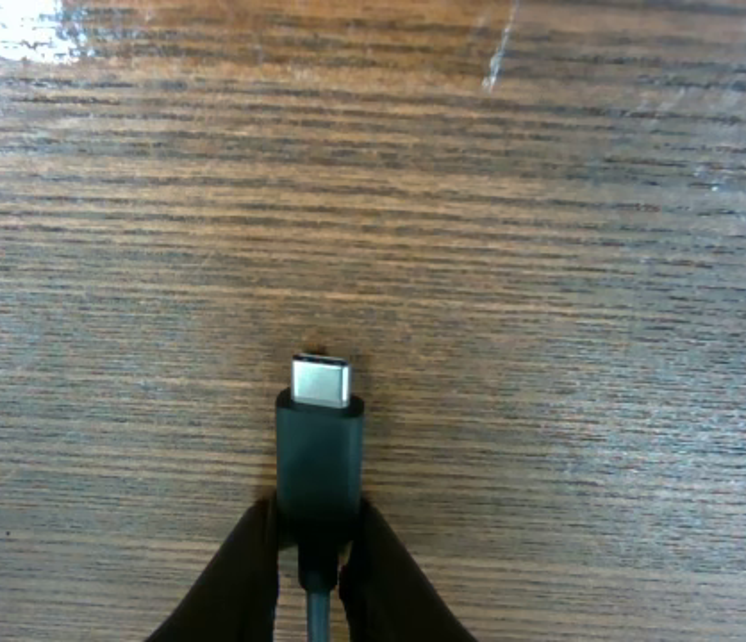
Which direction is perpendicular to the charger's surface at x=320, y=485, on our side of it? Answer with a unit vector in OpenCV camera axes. x=-0.03, y=0.39, z=-0.92
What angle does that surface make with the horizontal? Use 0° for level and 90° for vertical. 7°
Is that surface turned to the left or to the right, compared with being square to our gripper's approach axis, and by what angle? to the left by 7°
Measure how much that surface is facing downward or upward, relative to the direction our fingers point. upward by 2°
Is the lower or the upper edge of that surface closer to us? the upper edge
